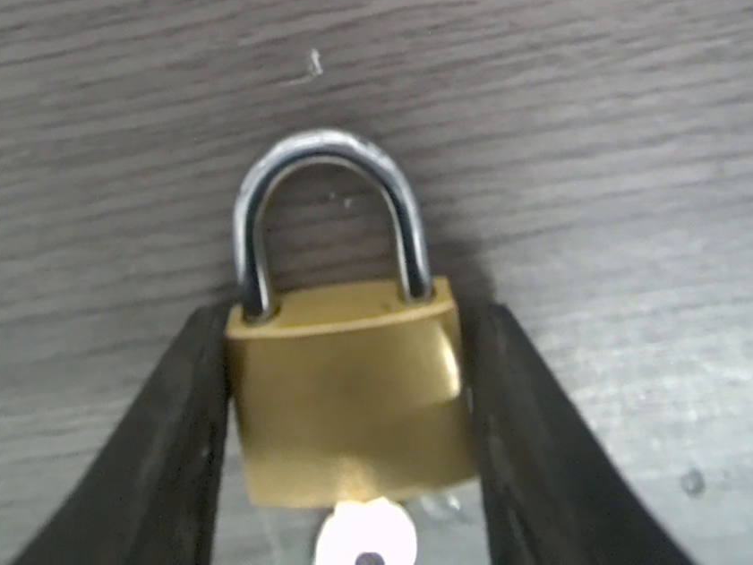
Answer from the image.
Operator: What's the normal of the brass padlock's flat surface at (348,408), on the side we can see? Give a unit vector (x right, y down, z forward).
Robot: (-0.02, 0.43, -0.90)
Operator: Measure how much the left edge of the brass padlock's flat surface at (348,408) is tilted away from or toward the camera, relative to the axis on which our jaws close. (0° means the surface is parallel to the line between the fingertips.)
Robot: Away by 4°
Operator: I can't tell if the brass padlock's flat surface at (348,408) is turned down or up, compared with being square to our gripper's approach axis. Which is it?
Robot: Up
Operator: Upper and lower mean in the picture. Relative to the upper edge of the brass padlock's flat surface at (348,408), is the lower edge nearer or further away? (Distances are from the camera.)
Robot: Further away
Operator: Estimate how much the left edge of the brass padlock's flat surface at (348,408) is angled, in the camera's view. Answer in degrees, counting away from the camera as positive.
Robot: 4
